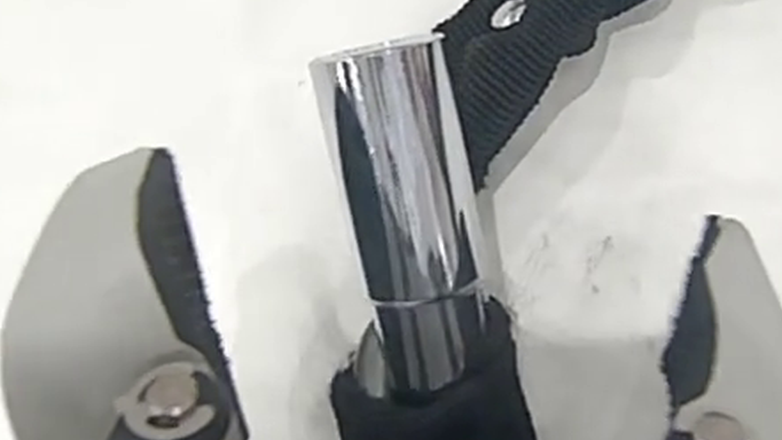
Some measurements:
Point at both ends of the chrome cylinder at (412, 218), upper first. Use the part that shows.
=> (385, 42) and (439, 392)
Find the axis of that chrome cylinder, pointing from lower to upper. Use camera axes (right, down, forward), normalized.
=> x=-0.15, y=-0.99, z=-0.07
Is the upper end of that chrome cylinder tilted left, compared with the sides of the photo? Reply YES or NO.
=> YES
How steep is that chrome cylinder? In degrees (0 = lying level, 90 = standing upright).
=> 20°
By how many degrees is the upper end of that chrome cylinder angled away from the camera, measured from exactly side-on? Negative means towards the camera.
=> -4
